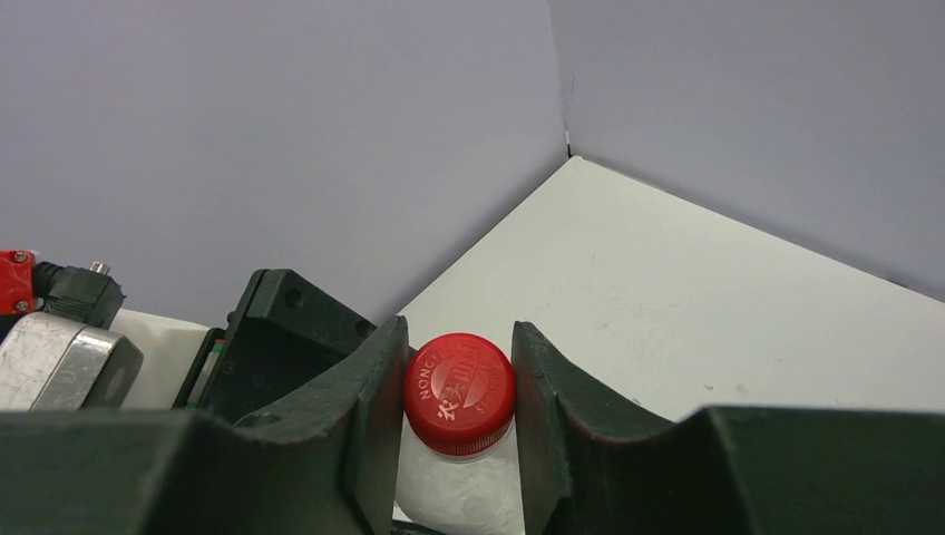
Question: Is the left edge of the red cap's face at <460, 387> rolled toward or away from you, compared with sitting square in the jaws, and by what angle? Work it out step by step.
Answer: Normal (right, down, forward): [-0.07, -0.58, -0.81]
Line between the fingertips: [1.00, 0.00, 0.01]
Result: 4 degrees away

